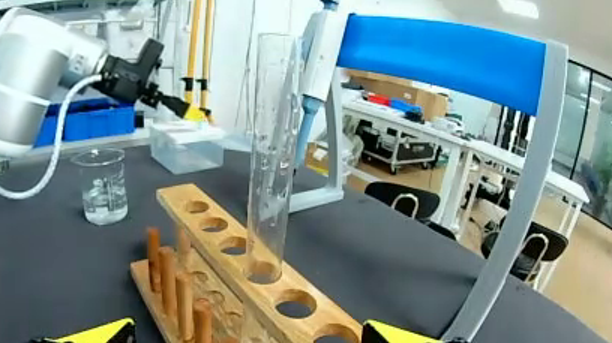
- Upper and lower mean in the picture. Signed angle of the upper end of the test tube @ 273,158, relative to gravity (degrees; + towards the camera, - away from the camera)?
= -2
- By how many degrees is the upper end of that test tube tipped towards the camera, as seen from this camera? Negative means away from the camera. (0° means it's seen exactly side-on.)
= 18
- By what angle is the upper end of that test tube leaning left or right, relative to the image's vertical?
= 5 degrees right.
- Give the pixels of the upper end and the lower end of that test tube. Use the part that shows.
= 282,34 and 262,282
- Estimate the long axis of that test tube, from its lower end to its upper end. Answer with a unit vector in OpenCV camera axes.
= (0.12, -0.95, -0.30)
